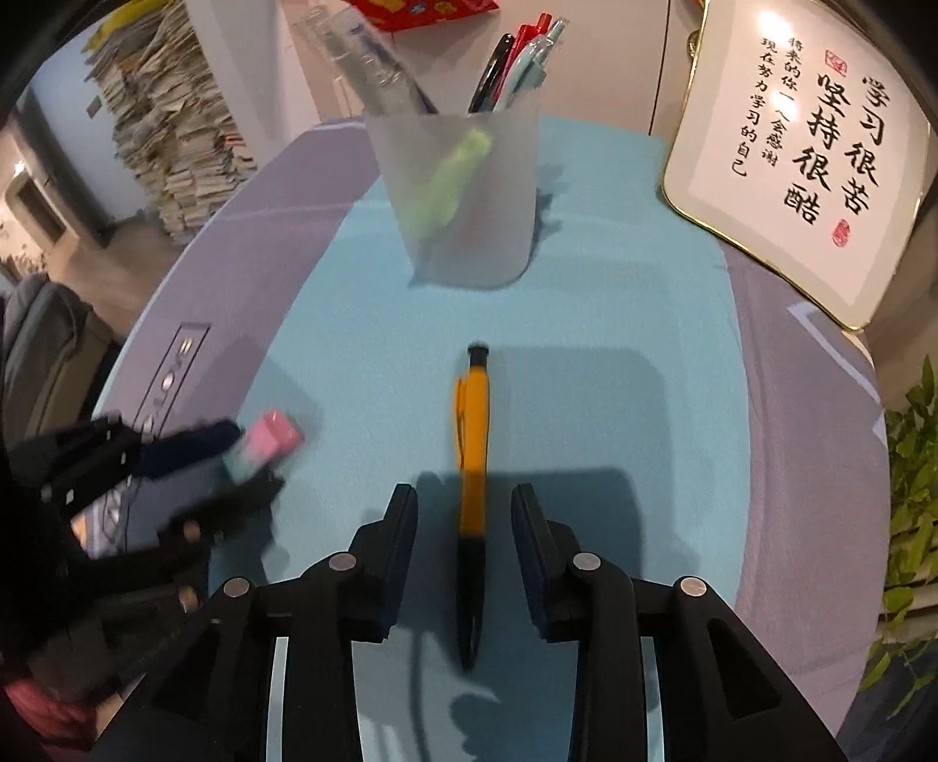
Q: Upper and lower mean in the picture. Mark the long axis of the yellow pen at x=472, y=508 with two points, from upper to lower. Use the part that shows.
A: x=473, y=344 and x=469, y=670
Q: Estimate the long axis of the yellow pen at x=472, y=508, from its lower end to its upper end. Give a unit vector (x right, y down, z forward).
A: x=0.01, y=-0.90, z=0.44
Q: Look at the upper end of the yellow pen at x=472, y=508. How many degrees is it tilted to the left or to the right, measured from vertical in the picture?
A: 1° right
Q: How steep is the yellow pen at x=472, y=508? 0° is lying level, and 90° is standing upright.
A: 1°
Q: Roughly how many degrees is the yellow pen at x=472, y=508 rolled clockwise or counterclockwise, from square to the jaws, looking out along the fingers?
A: 1° CW
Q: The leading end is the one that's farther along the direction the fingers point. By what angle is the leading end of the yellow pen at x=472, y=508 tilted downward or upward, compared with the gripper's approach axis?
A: 52° up
